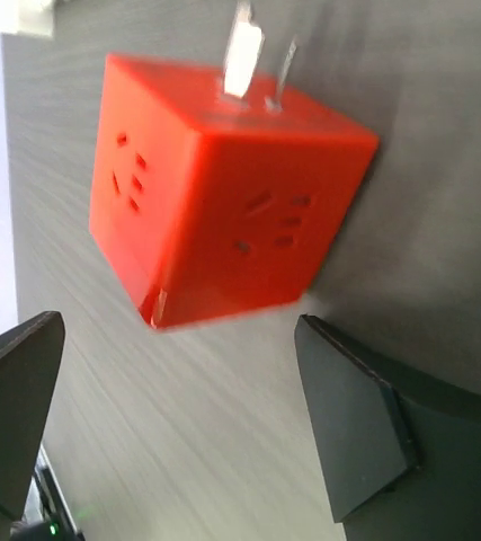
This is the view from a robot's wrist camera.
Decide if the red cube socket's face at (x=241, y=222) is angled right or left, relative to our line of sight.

right

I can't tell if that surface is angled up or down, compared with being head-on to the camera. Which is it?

down

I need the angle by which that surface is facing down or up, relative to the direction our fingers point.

up by 6°

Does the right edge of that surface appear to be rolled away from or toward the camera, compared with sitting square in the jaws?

away from the camera

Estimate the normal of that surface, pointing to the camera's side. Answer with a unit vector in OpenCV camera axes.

x=0.51, y=0.63, z=-0.58

